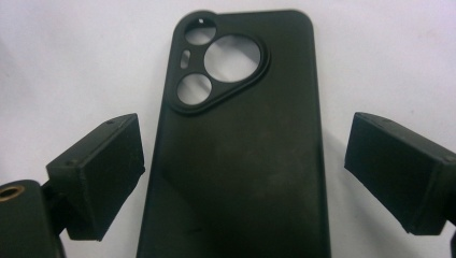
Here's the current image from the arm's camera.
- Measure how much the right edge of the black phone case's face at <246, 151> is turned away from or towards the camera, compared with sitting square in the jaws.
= towards by 7 degrees
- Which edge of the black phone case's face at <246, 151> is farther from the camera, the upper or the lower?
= upper
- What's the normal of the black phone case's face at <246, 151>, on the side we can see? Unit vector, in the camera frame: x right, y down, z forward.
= (-0.11, -0.36, -0.92)
